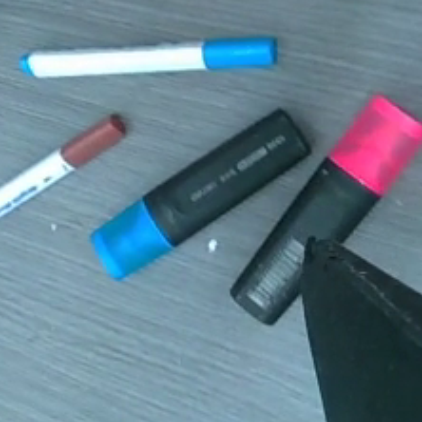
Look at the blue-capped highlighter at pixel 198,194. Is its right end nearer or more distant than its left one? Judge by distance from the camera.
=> Nearer.
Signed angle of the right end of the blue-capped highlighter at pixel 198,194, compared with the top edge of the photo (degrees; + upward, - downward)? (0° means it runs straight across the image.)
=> 36
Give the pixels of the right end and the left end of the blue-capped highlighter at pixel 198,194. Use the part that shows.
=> 295,125 and 102,263
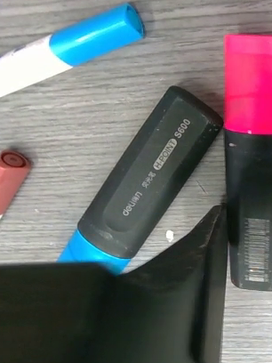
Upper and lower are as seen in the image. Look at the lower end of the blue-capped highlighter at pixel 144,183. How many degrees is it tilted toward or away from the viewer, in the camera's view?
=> 29 deg away from the viewer.
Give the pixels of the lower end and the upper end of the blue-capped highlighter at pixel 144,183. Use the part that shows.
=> 81,273 and 202,102
